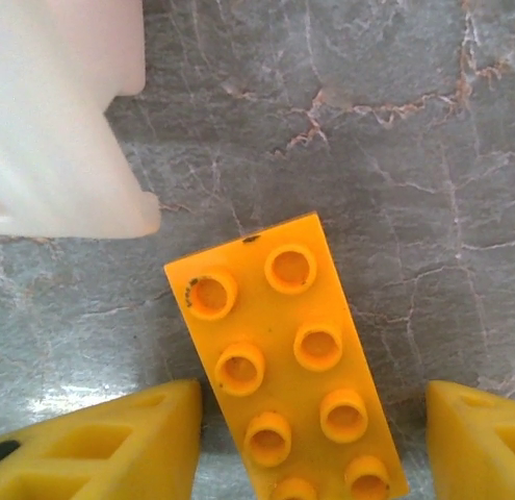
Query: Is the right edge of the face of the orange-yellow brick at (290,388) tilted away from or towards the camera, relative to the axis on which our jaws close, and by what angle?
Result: 0°
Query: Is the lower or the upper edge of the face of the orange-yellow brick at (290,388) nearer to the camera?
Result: upper
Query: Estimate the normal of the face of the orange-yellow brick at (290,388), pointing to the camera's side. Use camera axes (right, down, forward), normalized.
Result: [-0.14, 0.16, -0.98]
